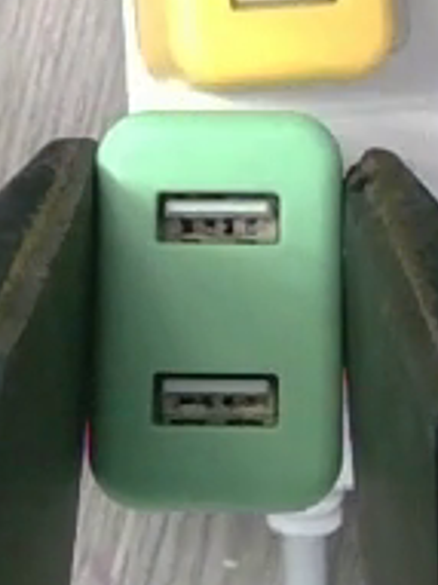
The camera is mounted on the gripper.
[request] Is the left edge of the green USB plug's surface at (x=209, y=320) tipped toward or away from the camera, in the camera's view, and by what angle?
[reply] Toward by 1 degree.
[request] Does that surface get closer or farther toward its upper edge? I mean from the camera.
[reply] Closer.
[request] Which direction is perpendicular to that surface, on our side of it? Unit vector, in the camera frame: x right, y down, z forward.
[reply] (0.02, 0.14, -0.99)
